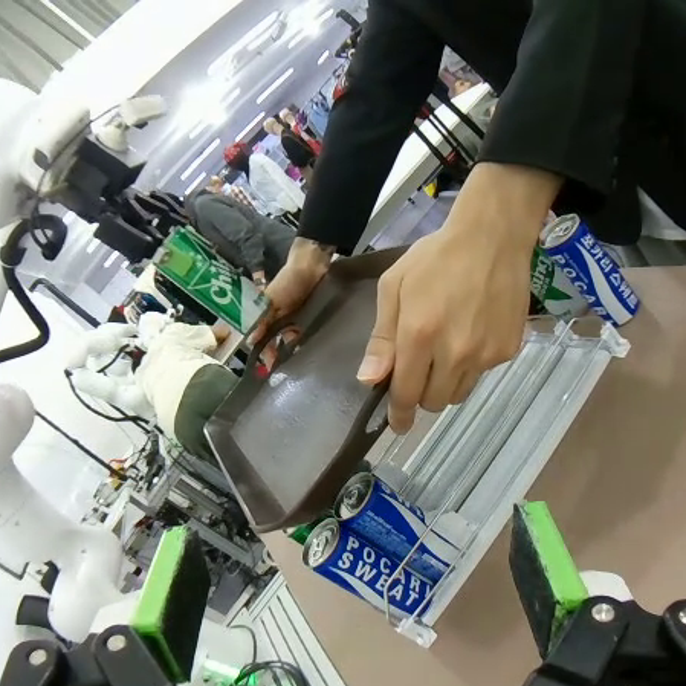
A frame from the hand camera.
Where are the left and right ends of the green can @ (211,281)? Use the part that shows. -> (163,242) and (260,320)
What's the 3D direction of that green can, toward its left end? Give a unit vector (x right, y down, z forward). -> x=-0.68, y=-0.58, z=-0.46
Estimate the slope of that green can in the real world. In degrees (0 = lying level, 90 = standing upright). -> 80°.
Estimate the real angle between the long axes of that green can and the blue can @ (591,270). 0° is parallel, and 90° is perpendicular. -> 11°.
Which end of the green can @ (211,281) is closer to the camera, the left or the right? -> Left.
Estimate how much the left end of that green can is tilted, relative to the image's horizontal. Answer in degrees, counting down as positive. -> -39
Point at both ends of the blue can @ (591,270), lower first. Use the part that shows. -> (629,319) and (552,223)
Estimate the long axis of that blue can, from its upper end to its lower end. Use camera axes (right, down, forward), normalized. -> x=0.74, y=0.61, z=0.28
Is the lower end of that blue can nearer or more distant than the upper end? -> More distant.
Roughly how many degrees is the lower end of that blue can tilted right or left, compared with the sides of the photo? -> Right by 39°.
